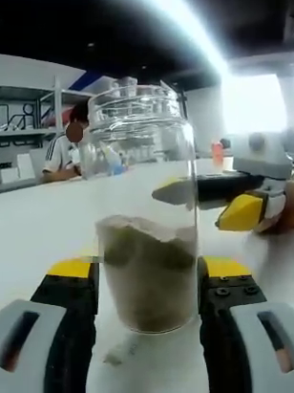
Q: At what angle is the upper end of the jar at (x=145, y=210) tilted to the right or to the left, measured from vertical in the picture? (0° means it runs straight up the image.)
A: left by 7°
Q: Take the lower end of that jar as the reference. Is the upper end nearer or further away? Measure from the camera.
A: nearer
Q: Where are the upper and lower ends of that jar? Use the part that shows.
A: (x=132, y=85) and (x=161, y=332)
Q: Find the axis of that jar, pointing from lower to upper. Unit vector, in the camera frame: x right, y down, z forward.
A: [-0.11, -0.97, -0.20]
